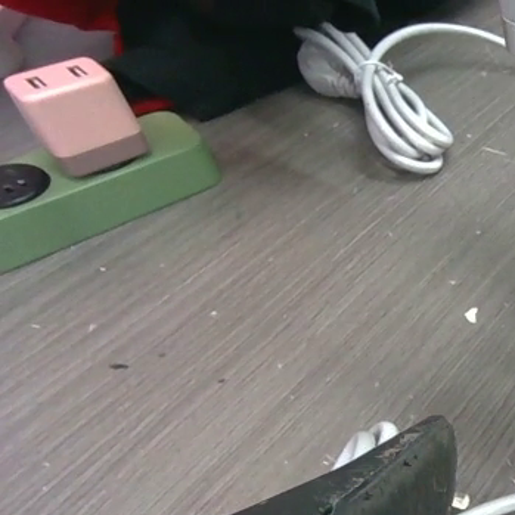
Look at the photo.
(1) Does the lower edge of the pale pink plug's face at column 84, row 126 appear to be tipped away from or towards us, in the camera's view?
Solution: Away
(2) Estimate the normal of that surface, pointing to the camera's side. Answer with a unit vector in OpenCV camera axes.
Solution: (0.42, 0.52, -0.75)
